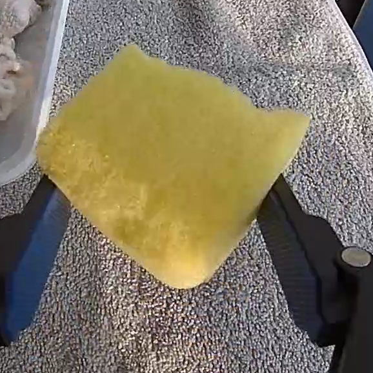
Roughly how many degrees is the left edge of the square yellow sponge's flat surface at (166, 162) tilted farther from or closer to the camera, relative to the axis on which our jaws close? Farther by 7°
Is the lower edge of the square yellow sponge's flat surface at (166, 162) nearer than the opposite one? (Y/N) Y
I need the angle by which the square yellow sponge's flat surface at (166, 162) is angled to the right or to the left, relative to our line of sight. Left by 6°
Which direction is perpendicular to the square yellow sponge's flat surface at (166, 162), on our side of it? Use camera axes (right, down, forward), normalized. (-0.05, -0.26, -0.96)
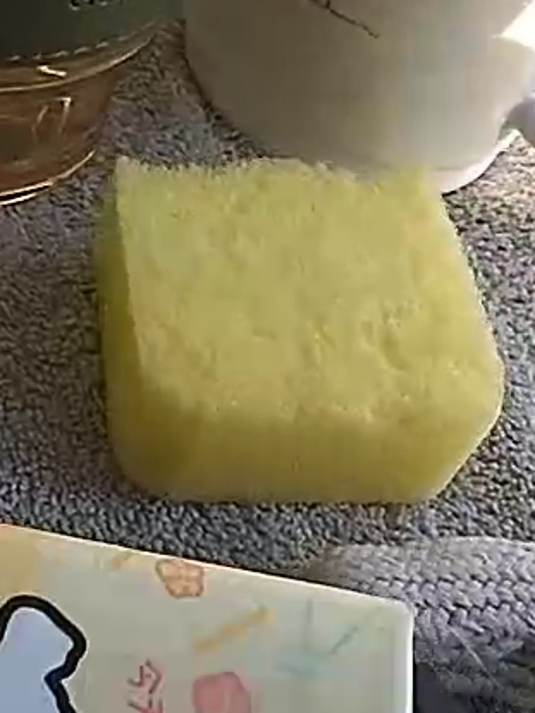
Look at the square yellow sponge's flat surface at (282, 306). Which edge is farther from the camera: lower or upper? Upper
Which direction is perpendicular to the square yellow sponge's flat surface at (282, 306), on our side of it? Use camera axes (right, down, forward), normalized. (0.34, -0.56, -0.76)
